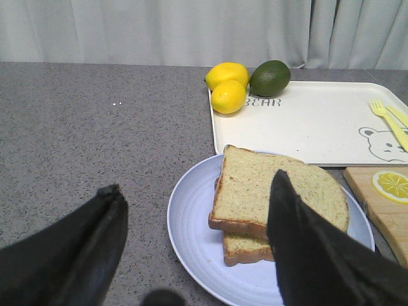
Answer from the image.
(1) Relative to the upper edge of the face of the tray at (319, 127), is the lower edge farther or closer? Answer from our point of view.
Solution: closer
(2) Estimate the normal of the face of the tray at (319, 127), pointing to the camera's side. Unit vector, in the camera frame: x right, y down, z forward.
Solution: [0.04, -0.78, -0.63]
